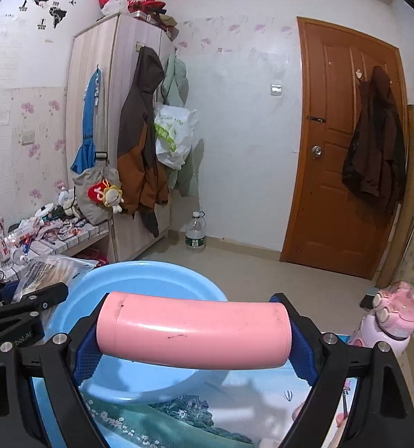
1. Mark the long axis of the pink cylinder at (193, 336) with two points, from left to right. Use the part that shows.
(97, 320) and (291, 337)
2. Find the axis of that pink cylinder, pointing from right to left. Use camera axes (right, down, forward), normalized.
x=-1.00, y=-0.08, z=-0.01
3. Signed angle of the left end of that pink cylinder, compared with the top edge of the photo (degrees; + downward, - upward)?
-5
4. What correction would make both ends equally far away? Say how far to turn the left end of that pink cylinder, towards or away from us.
0°.
